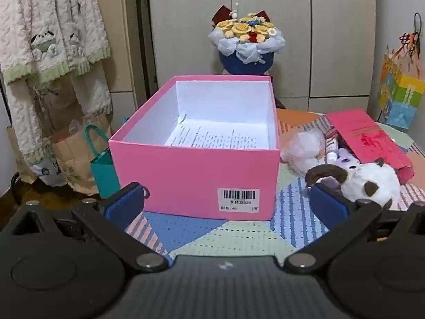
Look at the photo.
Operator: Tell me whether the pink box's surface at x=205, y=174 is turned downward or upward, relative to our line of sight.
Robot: Down.
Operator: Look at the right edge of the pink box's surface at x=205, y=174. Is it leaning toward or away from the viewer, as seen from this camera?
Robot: Toward.
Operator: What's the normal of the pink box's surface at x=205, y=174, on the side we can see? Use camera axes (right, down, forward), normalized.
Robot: (-0.17, 0.55, -0.82)
